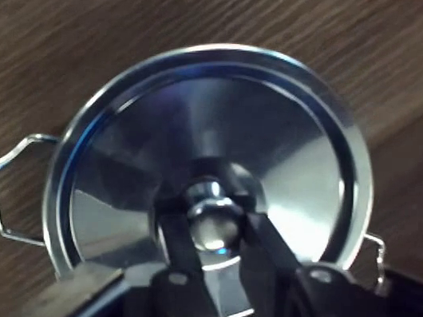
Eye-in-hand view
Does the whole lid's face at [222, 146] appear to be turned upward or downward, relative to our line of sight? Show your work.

Normal (right, down, forward): [0.19, 0.30, -0.94]
Result: Down.

